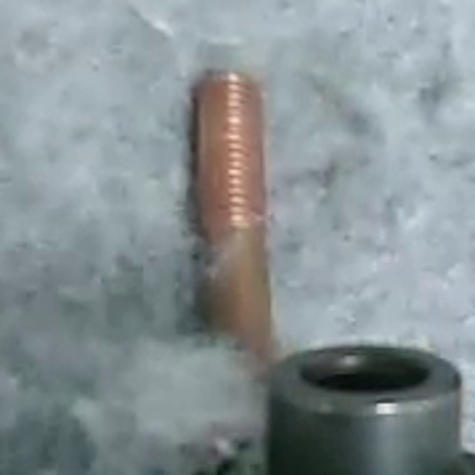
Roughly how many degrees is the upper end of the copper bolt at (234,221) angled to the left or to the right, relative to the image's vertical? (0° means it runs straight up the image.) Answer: to the left by 3 degrees
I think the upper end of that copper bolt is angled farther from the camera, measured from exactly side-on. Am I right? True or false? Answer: true
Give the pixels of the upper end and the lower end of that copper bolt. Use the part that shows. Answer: (226,72) and (242,369)
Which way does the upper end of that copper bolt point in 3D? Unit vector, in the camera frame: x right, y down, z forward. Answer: [-0.05, -0.92, 0.38]
